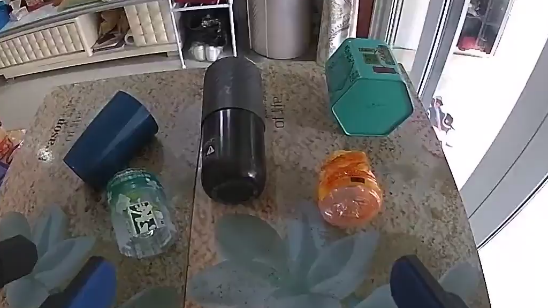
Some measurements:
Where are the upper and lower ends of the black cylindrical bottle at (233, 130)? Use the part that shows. (232, 56) and (233, 203)
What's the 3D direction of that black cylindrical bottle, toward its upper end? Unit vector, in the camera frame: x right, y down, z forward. [-0.07, -0.86, 0.51]
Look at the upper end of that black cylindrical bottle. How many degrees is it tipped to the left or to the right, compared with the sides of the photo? 0 degrees
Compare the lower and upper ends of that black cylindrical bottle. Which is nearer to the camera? Lower
